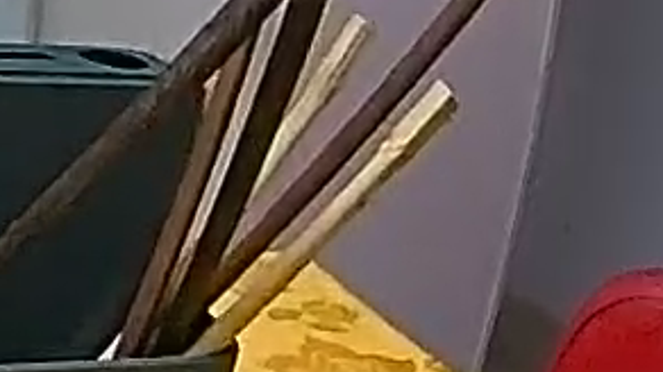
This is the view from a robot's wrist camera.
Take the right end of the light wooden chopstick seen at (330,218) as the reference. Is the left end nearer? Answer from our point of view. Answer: Nope.
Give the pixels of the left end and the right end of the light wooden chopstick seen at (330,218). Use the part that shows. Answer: (202,340) and (452,91)
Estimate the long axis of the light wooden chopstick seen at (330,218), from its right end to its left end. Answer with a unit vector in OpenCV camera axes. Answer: x=-0.73, y=0.67, z=0.13
